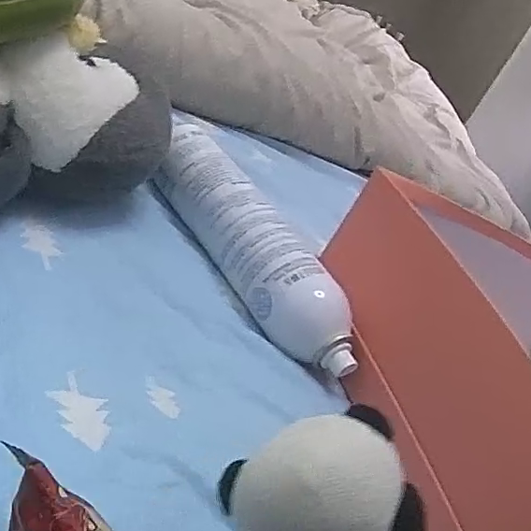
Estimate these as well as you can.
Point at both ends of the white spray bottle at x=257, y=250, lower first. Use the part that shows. x=350, y=372 and x=158, y=133
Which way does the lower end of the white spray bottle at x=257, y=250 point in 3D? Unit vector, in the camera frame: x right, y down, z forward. (0.54, 0.68, -0.49)
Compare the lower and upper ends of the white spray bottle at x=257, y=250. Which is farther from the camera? The upper end.
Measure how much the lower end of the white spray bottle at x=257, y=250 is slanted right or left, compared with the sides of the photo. 39 degrees right.
